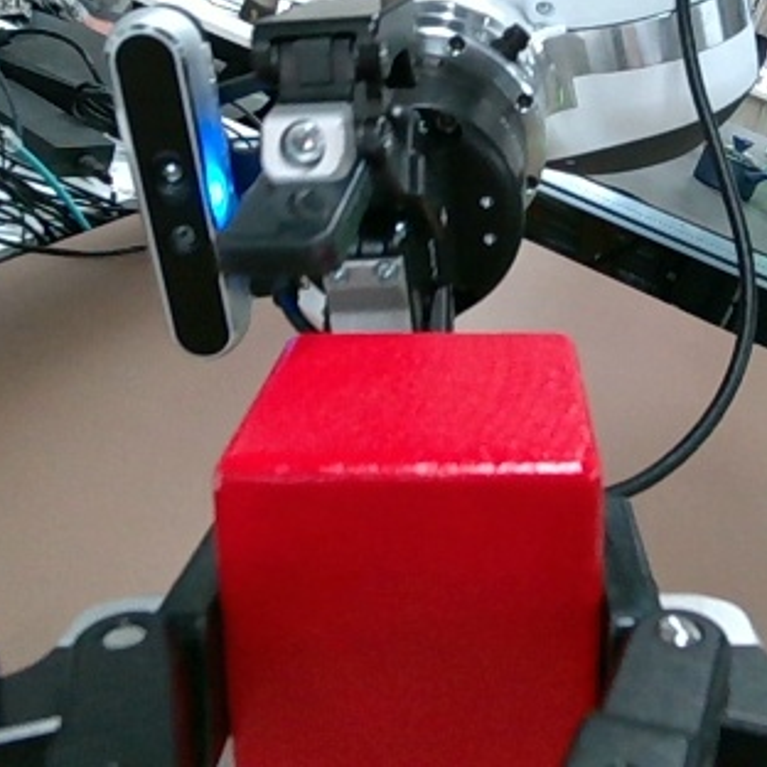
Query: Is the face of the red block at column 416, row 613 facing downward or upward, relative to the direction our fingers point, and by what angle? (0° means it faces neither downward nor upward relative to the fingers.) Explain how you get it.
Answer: Normal (right, down, forward): [-0.12, 0.34, -0.93]
Fingers: [0.10, -0.28, 0.95]
Result: Down by 3°
